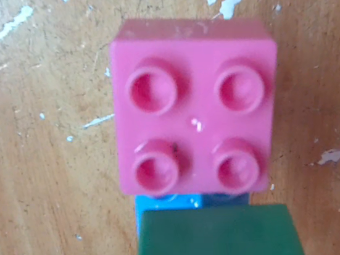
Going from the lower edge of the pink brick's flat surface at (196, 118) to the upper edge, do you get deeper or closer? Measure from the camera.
closer

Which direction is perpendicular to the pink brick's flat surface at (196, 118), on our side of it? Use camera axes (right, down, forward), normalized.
[-0.02, 0.37, -0.93]

